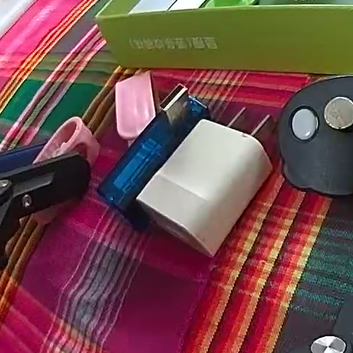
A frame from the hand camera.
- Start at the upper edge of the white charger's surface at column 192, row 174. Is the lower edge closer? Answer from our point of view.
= yes
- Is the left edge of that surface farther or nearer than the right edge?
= farther
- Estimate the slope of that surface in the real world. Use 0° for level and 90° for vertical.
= 1 degree
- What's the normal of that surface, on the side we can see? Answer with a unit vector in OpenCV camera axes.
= x=-0.47, y=-0.60, z=-0.65
